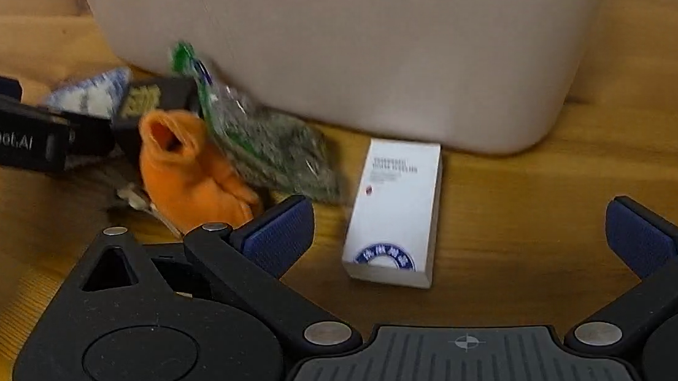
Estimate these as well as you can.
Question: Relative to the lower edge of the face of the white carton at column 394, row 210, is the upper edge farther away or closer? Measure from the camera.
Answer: Farther away

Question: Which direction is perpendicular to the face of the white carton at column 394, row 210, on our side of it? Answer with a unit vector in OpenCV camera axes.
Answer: (-0.14, -0.56, -0.81)

